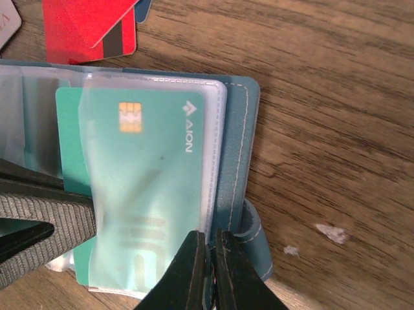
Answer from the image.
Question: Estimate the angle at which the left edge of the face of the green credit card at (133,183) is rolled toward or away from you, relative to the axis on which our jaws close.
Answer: 7° away.

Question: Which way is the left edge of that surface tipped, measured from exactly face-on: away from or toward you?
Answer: Away.

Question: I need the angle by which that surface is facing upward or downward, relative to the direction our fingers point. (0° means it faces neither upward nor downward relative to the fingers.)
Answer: 16° up.

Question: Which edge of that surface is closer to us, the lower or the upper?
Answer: Upper.

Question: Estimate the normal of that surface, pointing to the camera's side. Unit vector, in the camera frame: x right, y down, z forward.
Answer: (-0.12, 0.16, -0.98)

